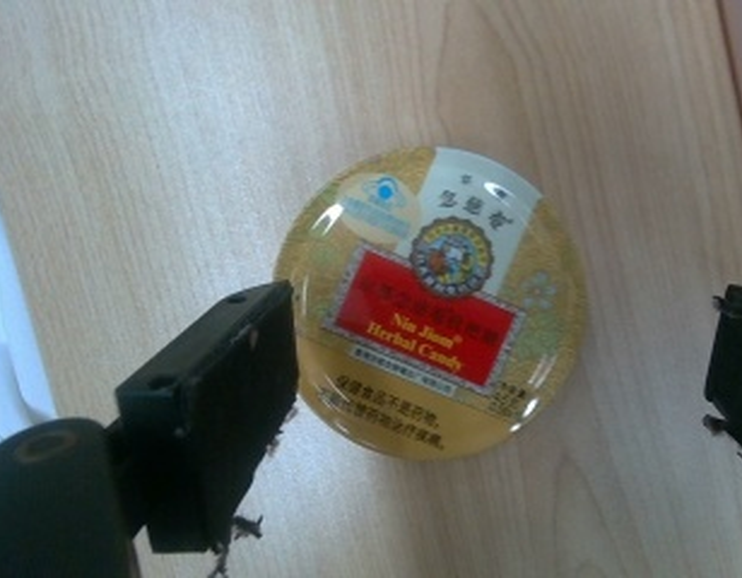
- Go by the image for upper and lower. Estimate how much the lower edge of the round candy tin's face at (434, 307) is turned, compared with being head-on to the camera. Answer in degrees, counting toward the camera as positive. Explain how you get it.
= Normal (right, down, forward): x=-0.09, y=0.05, z=-0.99
Result: -5
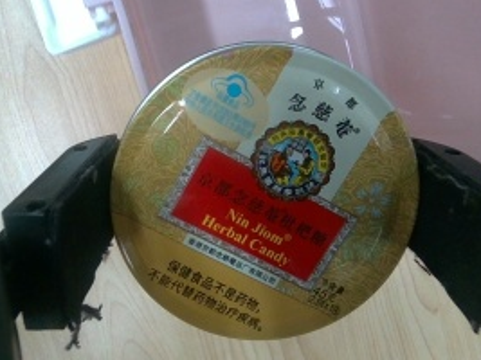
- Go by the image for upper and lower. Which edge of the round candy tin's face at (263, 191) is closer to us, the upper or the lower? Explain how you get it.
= Normal (right, down, forward): x=0.05, y=0.27, z=-0.96
Result: upper
